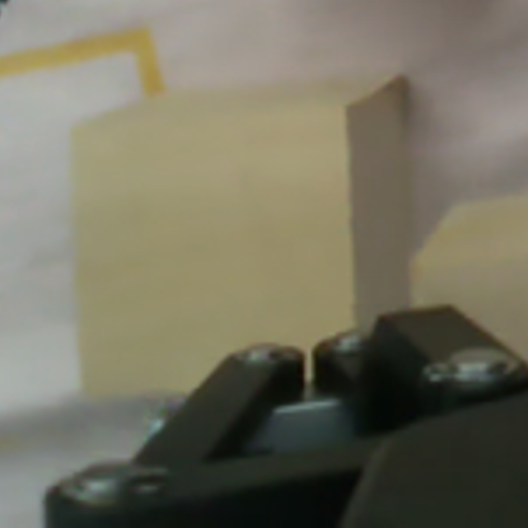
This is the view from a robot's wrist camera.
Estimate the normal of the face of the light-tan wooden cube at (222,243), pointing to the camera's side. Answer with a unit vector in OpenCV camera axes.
[-0.29, 0.18, -0.94]
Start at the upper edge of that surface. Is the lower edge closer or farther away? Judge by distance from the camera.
farther away
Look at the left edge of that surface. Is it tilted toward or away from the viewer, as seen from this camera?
away
